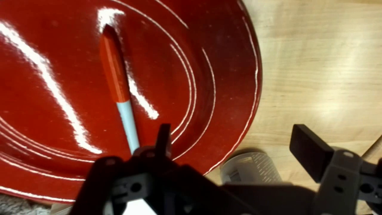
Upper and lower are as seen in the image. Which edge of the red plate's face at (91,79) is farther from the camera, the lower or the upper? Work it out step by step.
Normal (right, down, forward): [0.12, 0.65, -0.75]
Result: Lower
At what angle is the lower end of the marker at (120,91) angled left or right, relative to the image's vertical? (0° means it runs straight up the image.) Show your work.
Ends: lower (136,151); upper (103,25)
Result: 15° right
